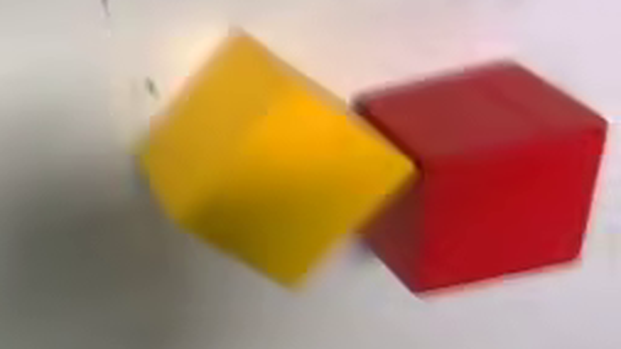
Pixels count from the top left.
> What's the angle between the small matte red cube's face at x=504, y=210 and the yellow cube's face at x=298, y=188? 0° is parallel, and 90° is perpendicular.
2°
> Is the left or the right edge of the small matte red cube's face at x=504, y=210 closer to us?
the left edge
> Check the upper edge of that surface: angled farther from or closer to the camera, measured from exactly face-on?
closer to the camera
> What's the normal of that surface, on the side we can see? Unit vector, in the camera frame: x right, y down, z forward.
x=0.38, y=0.48, z=-0.79
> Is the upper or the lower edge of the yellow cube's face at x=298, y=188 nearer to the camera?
the upper edge
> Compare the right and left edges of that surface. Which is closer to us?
the left edge
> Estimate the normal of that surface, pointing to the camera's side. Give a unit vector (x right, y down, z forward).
x=0.38, y=0.44, z=-0.81
